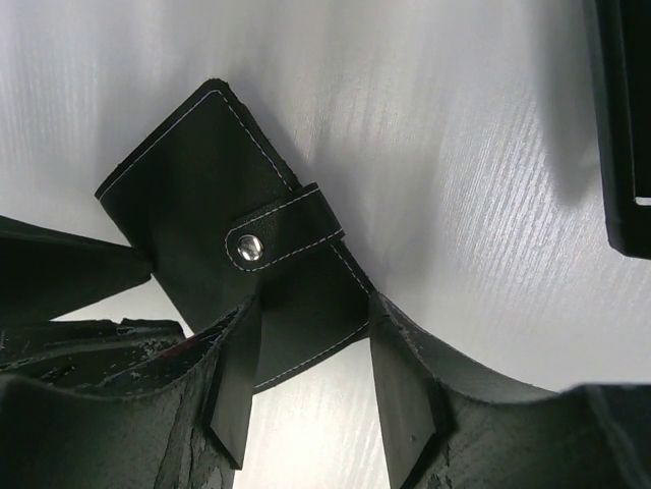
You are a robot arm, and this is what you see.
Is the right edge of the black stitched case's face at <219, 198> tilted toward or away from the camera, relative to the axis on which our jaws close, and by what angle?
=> toward by 15°
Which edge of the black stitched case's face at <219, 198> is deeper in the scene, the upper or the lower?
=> lower
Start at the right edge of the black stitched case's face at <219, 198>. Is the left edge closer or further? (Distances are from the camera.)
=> further
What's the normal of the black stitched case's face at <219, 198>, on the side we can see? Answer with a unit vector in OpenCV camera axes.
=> x=-0.25, y=0.32, z=-0.91
